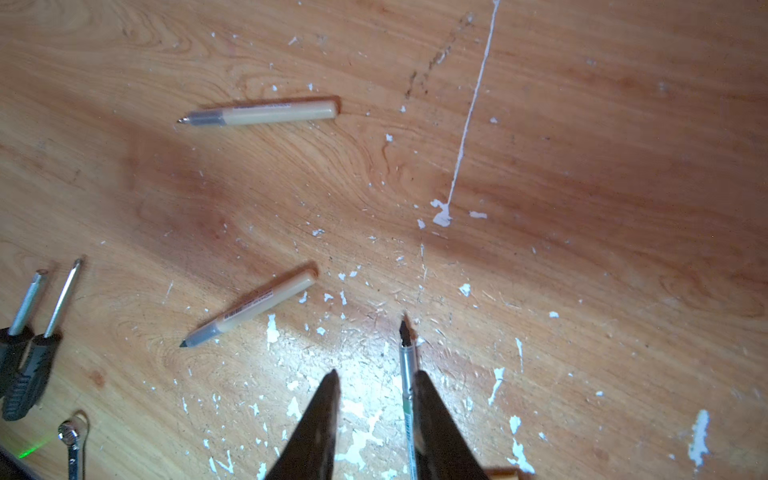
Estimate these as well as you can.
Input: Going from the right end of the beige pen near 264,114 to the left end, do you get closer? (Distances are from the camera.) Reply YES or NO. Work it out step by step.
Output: Ends: left 177,121; right 337,107
Axis, right to left (right, down, forward): x=-0.98, y=-0.02, z=0.18
Result: NO
